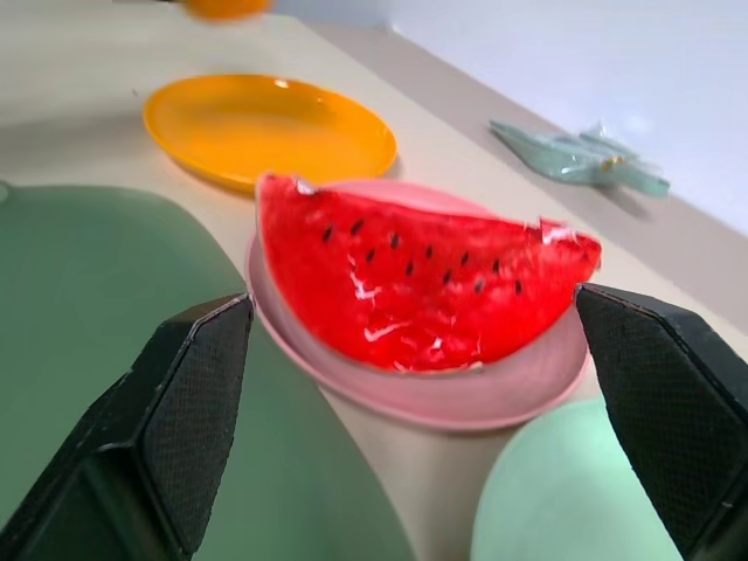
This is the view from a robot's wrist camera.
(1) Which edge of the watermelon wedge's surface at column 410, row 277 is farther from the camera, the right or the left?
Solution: right
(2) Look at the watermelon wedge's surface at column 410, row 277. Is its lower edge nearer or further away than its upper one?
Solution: further away
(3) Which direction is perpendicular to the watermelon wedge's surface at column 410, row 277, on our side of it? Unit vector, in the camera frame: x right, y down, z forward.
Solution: [0.11, 0.26, -0.96]
